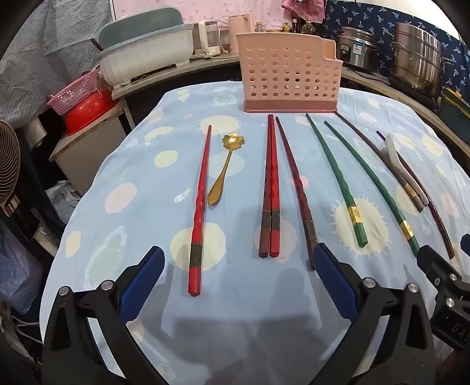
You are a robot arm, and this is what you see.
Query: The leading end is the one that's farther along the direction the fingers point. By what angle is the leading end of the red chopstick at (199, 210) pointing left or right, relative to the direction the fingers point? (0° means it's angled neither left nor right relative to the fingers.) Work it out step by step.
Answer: Ends: upper (210, 125); lower (194, 296)
Axis, lower to upper (right, down, forward): x=-0.05, y=-0.72, z=0.70
Fingers: x=0.00, y=-0.26, z=0.96
Result: Left by 4°.
